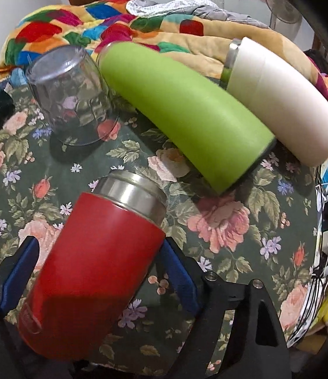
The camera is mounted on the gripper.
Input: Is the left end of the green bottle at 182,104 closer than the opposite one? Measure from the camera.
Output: nope
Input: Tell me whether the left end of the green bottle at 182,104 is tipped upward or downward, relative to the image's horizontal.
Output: up
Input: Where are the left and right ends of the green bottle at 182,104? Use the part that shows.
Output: 100,52 and 249,173
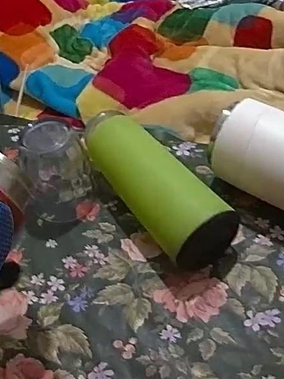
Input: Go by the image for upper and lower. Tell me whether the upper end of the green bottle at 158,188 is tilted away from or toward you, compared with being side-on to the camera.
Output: away
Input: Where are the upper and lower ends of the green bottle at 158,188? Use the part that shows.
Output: 96,118 and 221,257
